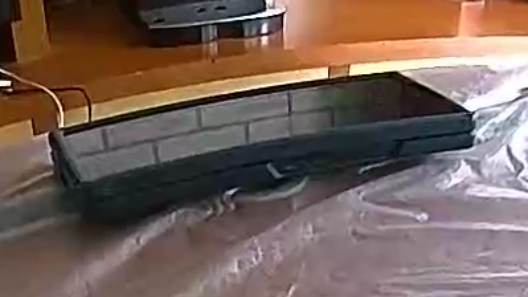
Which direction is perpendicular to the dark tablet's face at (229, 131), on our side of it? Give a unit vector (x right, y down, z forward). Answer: (-0.01, -0.90, -0.44)
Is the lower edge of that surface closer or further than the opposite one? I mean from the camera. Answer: closer
